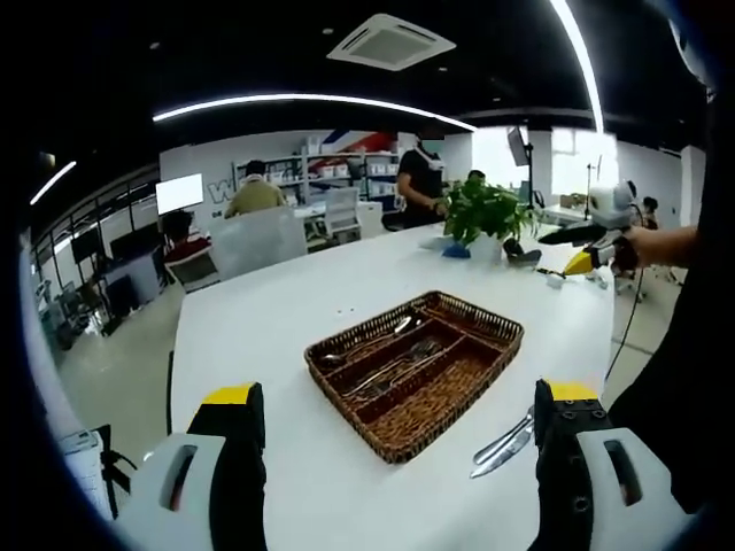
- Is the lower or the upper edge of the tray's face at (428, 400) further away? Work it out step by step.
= Normal (right, down, forward): [-0.08, -0.92, -0.39]
Result: Upper.
